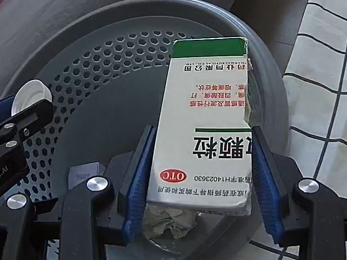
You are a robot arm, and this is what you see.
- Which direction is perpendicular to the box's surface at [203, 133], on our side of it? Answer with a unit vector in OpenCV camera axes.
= x=-0.21, y=-0.35, z=-0.91
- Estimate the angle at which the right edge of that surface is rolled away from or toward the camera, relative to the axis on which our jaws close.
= toward by 7 degrees
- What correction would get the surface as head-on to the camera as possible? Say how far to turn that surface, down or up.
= turn it down by 20 degrees
